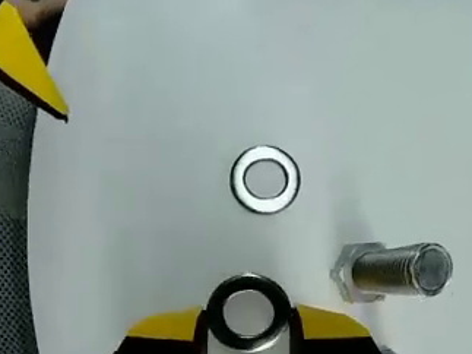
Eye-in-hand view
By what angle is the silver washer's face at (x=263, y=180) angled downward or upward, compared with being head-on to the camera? 16° upward
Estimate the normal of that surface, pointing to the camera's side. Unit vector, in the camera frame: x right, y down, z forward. [-0.01, -0.29, -0.96]
